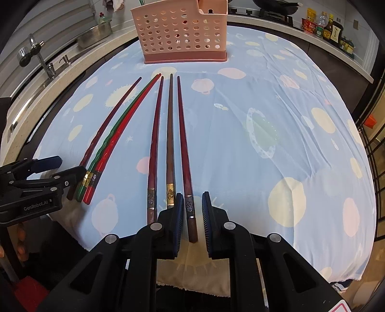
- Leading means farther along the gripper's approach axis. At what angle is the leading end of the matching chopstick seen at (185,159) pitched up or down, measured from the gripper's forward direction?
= 46° up
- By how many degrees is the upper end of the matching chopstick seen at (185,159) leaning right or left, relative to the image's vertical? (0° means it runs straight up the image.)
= 5° left
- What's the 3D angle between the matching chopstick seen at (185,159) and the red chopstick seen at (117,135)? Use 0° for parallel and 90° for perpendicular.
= 20°
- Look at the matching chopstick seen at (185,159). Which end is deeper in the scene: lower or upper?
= upper
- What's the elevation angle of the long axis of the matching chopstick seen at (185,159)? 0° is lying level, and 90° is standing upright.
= 1°
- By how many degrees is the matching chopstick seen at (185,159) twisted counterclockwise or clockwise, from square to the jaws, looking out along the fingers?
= 9° counterclockwise
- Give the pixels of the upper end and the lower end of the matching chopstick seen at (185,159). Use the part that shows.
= (178,76) and (193,242)
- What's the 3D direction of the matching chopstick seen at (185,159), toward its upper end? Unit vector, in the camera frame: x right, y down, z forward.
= x=-0.10, y=-0.85, z=0.52
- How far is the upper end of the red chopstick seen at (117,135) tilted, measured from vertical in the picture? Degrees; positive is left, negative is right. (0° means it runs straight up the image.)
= -30
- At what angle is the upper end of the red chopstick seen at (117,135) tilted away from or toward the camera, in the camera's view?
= 31° away
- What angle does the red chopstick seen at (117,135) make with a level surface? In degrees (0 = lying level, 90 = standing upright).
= 0°
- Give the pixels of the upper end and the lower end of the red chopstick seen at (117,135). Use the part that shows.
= (160,74) and (85,203)
